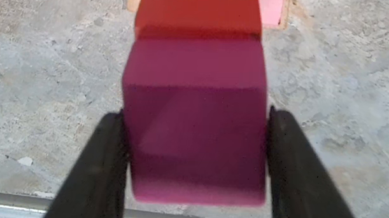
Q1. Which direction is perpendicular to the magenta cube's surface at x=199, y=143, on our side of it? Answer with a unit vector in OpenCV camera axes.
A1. [-0.05, 0.55, -0.83]

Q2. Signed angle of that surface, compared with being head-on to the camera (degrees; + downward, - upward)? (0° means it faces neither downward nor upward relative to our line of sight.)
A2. 37

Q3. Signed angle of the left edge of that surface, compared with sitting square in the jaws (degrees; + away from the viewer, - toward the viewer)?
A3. 3

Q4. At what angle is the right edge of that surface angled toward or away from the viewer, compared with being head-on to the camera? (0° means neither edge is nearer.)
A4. 3° toward

